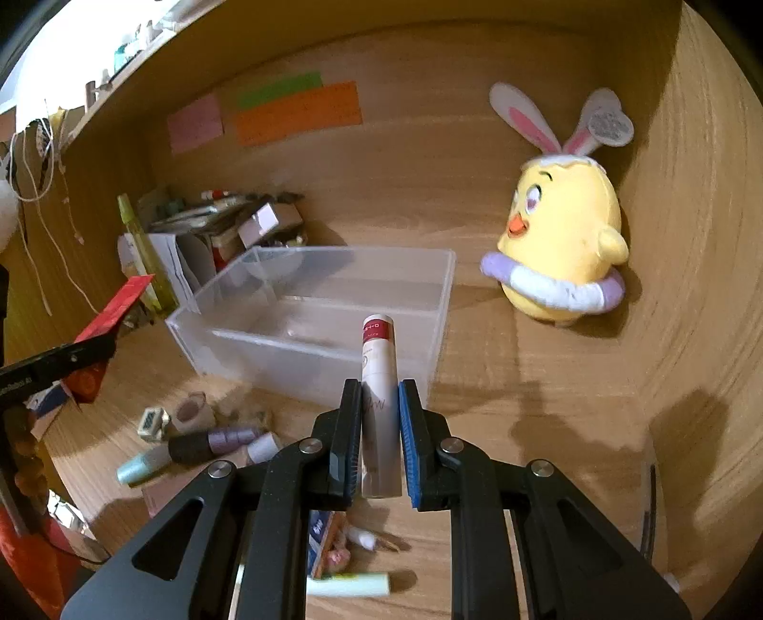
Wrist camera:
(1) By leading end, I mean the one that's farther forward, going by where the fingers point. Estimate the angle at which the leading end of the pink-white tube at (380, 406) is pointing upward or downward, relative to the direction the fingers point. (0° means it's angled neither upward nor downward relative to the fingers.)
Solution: 35° upward
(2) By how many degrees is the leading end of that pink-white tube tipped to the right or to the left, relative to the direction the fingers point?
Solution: 2° to the left
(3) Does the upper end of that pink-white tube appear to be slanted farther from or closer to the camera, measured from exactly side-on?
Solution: farther from the camera
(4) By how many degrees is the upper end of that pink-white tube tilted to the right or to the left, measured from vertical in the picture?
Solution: 2° to the left
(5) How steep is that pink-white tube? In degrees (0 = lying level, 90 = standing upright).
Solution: 13°
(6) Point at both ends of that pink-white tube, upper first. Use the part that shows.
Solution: (377, 314) and (383, 497)
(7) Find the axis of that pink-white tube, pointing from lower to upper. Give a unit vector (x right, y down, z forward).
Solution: (-0.04, -0.75, 0.66)
